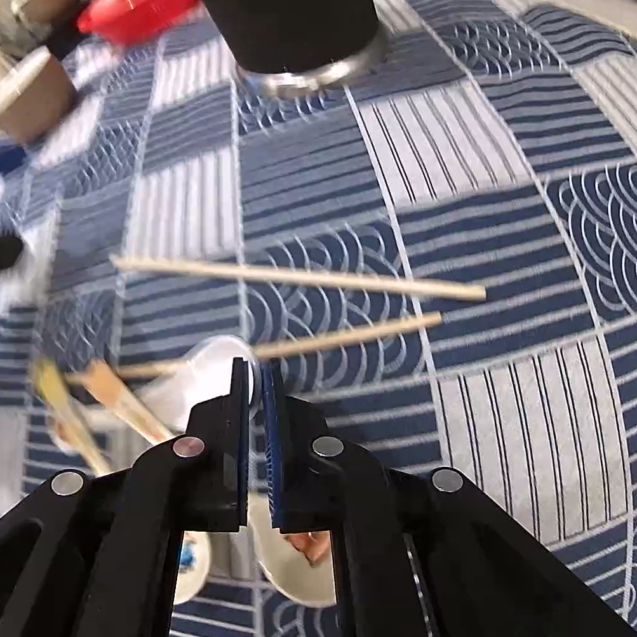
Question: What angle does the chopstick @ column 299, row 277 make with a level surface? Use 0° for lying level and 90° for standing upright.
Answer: 1°.

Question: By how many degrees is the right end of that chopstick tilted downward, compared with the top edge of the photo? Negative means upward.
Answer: 5

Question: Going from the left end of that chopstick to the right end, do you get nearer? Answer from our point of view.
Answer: Yes.

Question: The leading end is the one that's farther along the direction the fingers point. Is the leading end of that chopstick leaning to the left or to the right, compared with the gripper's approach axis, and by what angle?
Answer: 61° left.

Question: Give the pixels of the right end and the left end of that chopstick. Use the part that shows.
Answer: column 485, row 293 and column 111, row 261

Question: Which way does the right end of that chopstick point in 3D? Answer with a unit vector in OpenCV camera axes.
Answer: [0.94, 0.12, -0.30]

